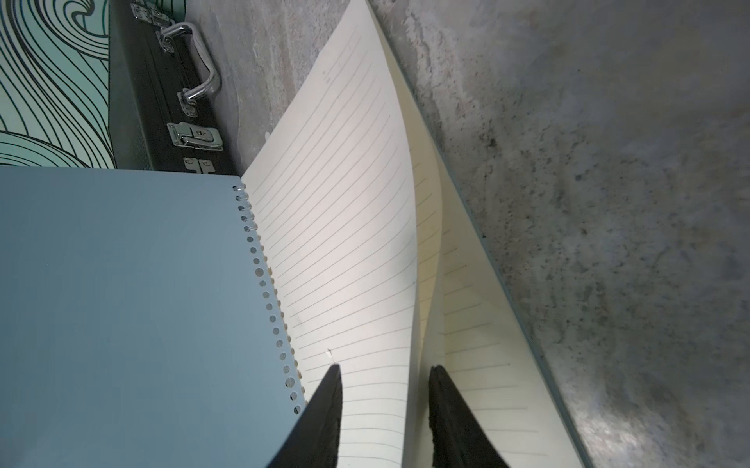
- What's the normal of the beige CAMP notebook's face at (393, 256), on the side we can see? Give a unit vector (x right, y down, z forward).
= (-0.65, 0.08, -0.75)
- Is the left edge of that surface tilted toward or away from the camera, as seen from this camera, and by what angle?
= 37° away from the camera.
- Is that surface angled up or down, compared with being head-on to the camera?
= Down.
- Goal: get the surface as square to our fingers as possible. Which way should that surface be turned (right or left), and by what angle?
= Turn it 41° right.
